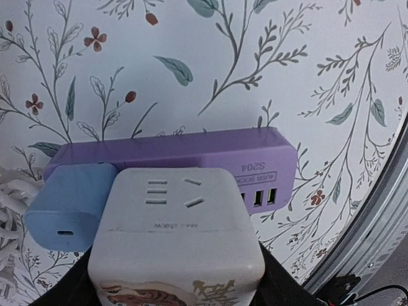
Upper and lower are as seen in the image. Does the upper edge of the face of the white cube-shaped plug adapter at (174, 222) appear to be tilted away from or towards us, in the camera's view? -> away
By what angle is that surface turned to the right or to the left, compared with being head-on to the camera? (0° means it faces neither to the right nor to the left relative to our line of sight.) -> right by 1 degree
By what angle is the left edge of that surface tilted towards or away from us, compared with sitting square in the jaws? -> towards by 1 degree
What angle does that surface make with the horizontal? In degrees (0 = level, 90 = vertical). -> 88 degrees
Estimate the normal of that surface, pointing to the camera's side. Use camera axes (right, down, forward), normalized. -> [0.06, -0.88, -0.47]
